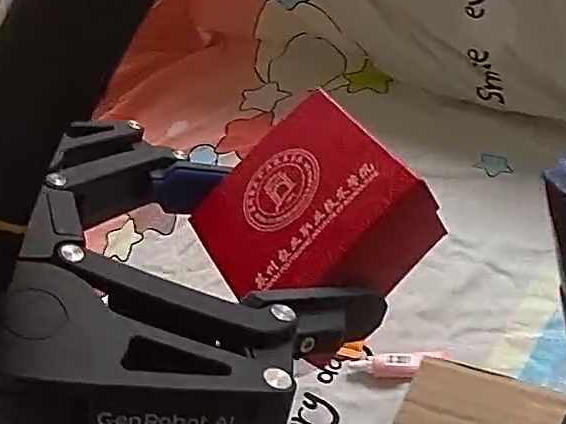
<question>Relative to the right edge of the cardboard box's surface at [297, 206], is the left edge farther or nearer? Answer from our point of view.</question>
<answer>farther</answer>
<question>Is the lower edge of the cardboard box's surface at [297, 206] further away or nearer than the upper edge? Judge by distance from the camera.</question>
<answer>nearer</answer>
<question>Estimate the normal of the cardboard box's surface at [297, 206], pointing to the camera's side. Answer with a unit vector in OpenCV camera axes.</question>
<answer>(-0.52, -0.48, -0.71)</answer>
